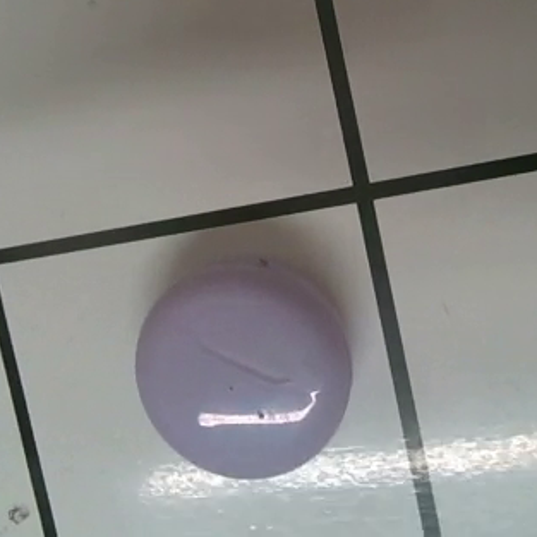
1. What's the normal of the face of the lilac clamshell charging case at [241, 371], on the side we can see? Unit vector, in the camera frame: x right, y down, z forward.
[-0.09, 0.35, -0.93]
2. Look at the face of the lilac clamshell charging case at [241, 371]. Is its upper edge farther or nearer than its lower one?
Nearer
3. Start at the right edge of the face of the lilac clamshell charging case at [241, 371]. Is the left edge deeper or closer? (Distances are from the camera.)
Deeper
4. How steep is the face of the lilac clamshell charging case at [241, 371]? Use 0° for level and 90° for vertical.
7 degrees
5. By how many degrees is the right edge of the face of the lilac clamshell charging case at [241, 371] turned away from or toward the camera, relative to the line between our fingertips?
Toward by 5 degrees
